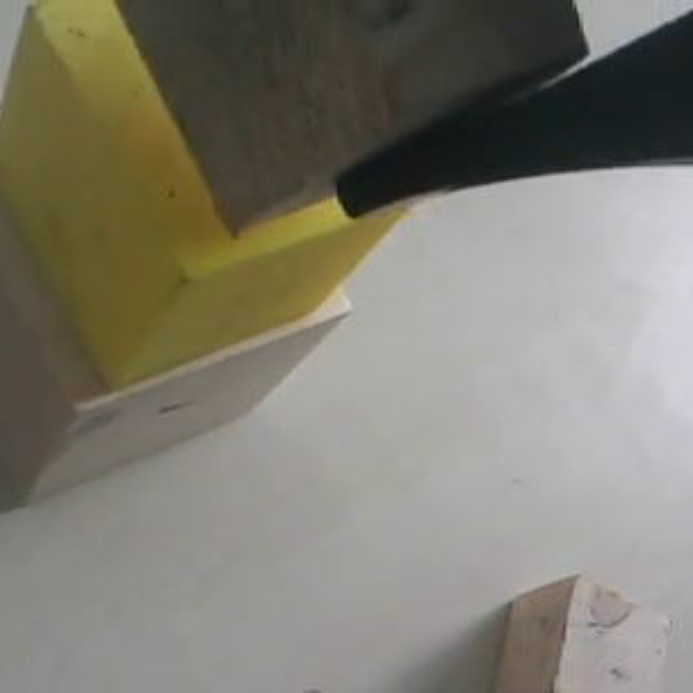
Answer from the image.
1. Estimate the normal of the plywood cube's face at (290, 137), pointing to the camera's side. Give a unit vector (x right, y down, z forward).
[-0.72, 0.37, -0.59]
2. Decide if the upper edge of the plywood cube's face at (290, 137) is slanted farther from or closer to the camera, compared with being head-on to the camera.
closer to the camera
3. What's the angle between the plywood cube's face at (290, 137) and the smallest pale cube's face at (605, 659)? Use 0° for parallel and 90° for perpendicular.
86°
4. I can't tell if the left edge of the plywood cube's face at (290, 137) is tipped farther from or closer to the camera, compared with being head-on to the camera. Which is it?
farther from the camera
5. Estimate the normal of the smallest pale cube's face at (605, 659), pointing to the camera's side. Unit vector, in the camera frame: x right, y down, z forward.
[0.40, -0.36, -0.84]
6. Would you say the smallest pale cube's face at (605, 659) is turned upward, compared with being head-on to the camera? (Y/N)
Y
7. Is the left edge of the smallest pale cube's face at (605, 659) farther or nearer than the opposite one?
nearer
